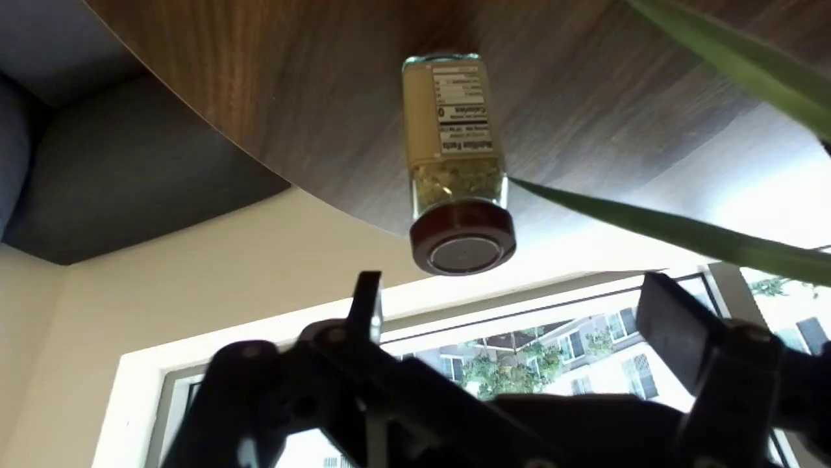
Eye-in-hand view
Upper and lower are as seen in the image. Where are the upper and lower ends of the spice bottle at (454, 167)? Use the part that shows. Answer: (440, 53) and (466, 274)
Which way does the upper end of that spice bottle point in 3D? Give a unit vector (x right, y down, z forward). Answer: [-0.07, -0.90, 0.42]
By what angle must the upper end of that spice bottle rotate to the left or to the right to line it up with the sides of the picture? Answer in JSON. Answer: {"turn": "right", "degrees": 7}
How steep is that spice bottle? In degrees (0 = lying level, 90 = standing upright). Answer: 84°
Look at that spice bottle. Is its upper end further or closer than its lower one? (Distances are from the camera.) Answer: further
